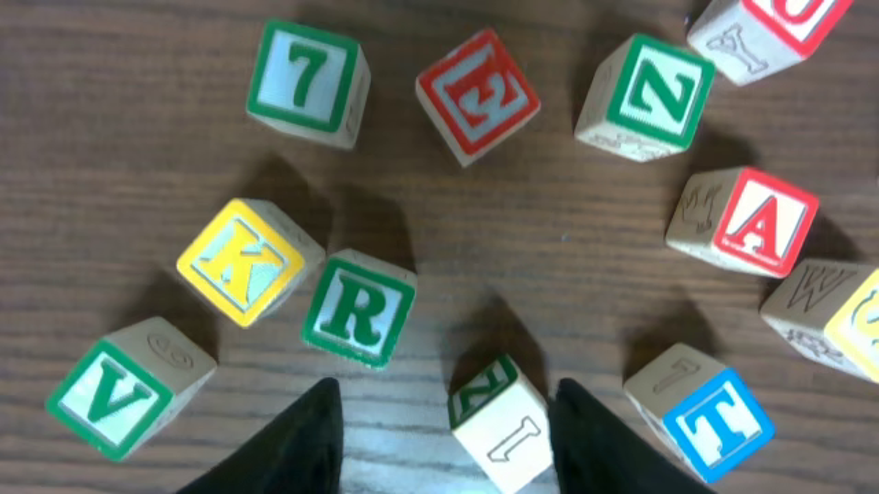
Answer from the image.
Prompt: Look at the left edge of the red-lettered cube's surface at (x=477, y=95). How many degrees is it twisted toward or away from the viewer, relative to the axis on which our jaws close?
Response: 2° toward

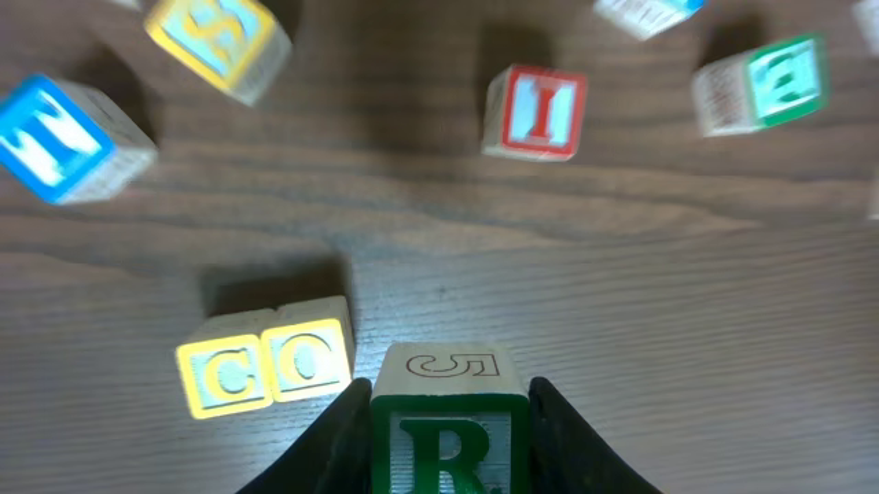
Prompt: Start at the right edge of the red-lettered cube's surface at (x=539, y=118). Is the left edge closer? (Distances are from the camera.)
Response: yes

